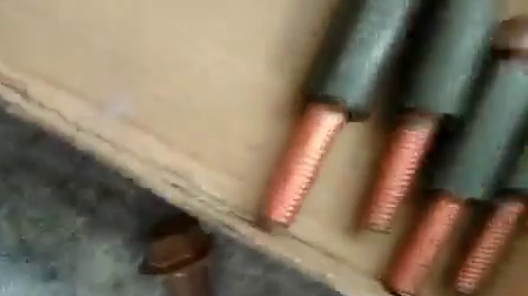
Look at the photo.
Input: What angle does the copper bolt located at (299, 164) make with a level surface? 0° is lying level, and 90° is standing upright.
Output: 1°
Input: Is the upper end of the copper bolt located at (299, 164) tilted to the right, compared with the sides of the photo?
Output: Yes
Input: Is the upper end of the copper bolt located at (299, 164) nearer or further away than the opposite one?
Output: Further away
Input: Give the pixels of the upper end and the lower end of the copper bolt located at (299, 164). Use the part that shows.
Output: (329, 103) and (271, 221)
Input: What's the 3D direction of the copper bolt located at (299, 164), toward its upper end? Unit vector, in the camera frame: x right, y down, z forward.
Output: [0.41, -0.89, 0.19]
